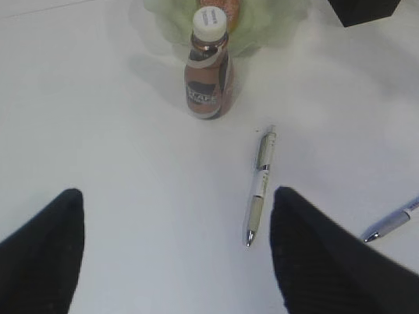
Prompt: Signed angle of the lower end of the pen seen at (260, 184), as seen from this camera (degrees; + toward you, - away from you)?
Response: 20

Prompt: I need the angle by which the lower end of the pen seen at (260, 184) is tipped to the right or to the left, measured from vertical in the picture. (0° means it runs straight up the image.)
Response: To the left by 9°.

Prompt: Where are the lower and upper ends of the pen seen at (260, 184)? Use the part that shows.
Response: (250, 247) and (270, 125)

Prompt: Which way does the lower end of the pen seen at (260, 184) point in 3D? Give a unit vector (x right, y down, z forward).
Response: x=-0.22, y=0.90, z=-0.38

